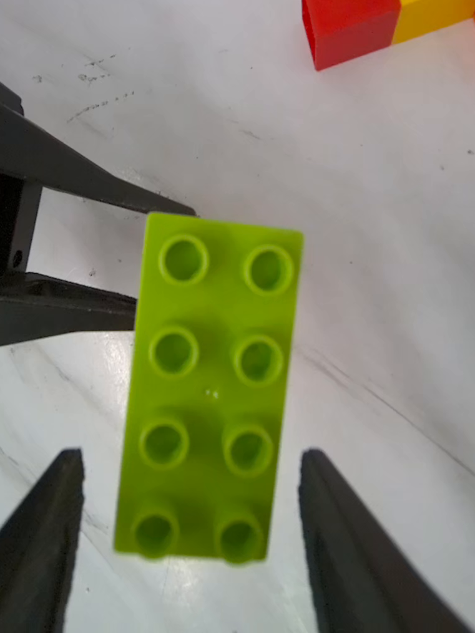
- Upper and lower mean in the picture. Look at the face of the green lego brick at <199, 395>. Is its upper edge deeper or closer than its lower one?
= closer
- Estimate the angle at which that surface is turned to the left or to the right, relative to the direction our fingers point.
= 0°
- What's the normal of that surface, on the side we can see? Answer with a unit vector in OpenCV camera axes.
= (0.11, 0.15, -0.98)
